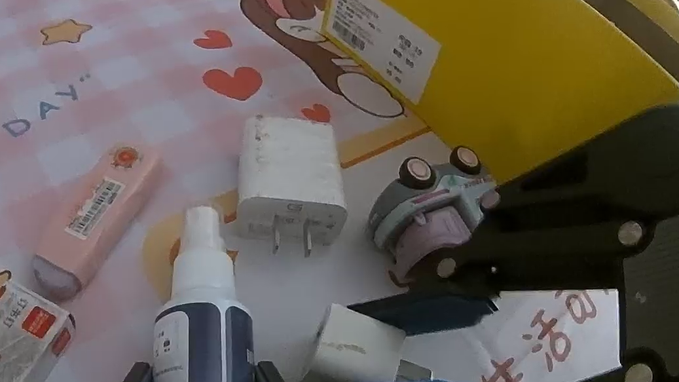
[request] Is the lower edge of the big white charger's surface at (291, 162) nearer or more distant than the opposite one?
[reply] nearer
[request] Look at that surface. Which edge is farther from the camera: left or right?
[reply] right
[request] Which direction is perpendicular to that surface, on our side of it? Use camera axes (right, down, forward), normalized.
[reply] (0.27, -0.66, -0.70)
